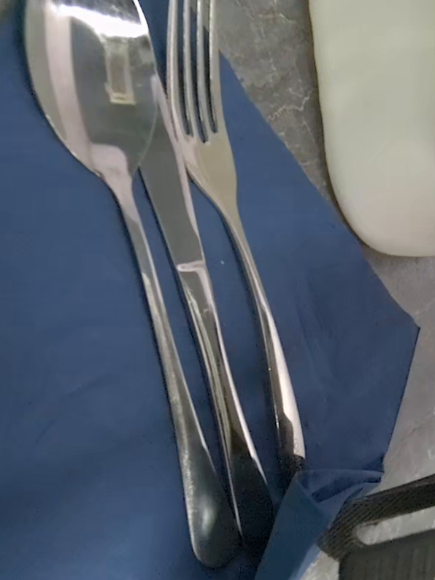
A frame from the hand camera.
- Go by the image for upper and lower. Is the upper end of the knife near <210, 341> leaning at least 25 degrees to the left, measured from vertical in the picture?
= no
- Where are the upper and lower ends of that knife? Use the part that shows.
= <143, 90> and <267, 553>
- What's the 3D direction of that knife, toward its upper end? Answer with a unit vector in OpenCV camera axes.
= (-0.26, -0.97, 0.00)
